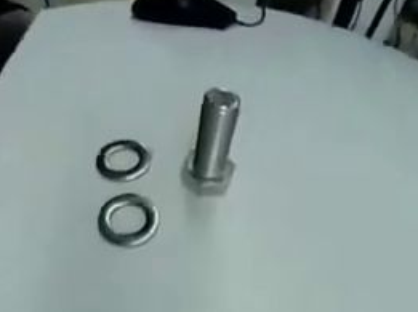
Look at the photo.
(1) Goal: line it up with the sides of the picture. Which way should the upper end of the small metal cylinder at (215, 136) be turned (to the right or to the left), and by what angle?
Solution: turn it 10 degrees left
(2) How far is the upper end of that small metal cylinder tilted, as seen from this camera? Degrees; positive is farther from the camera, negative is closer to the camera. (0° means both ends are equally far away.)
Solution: -43
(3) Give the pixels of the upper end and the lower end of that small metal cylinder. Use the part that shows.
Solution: (222, 89) and (206, 183)
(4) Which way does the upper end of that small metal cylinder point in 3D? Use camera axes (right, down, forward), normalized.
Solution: x=0.12, y=-0.69, z=-0.71
